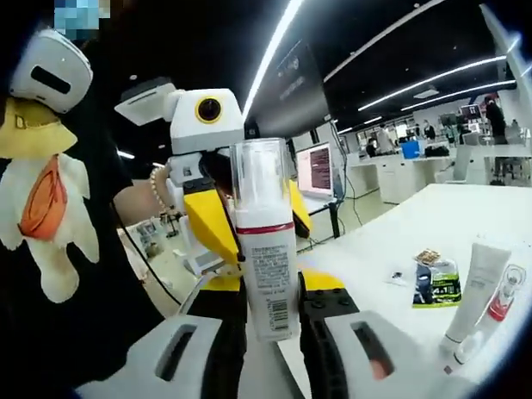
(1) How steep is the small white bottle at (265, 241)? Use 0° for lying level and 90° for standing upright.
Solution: 77 degrees
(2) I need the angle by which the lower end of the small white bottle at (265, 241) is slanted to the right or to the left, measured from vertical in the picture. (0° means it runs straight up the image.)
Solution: to the right by 6 degrees
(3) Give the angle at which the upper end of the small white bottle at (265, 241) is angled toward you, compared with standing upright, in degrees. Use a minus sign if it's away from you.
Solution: -7
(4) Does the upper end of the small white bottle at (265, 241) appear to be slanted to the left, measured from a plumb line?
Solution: no
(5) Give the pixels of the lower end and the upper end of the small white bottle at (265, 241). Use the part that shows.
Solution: (276, 340) and (257, 139)
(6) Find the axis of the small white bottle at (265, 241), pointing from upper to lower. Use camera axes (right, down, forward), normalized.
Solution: (0.09, 1.00, 0.02)
